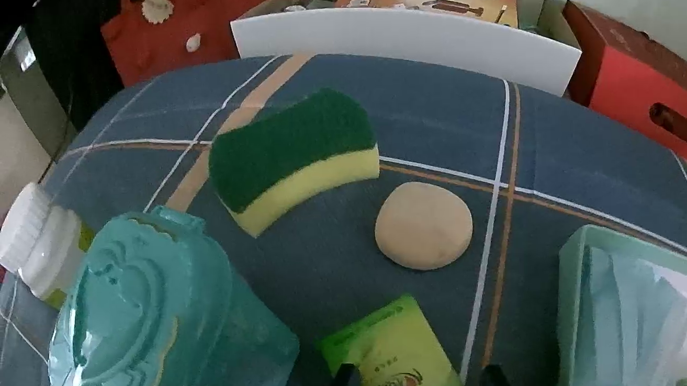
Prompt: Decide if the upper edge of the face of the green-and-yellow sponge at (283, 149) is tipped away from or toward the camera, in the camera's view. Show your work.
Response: Normal (right, down, forward): (-0.12, -0.60, -0.79)
Result: away

